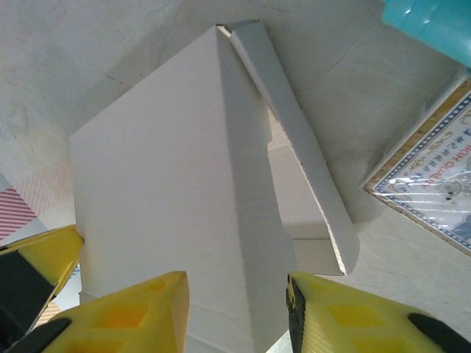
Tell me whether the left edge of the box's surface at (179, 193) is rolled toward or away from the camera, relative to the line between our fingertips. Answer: Away
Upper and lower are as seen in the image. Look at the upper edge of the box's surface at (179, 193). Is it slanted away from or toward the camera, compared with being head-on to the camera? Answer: Toward
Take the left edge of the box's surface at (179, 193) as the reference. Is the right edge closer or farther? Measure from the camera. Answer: Closer
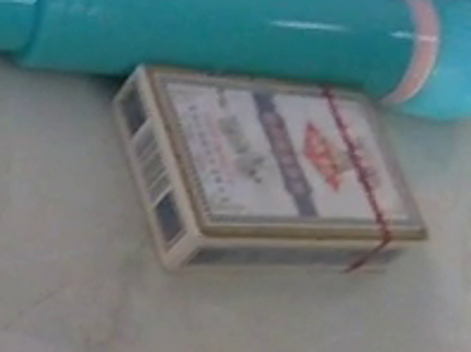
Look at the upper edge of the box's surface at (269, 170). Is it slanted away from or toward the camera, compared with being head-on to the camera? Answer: Away
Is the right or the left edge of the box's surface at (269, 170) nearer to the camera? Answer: Left
